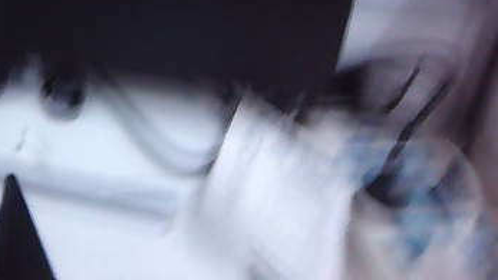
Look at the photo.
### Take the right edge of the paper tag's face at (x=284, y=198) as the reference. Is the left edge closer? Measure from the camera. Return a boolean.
true

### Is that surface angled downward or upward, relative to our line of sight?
up

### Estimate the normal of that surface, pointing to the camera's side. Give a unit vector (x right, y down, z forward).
[0.53, -0.63, -0.57]

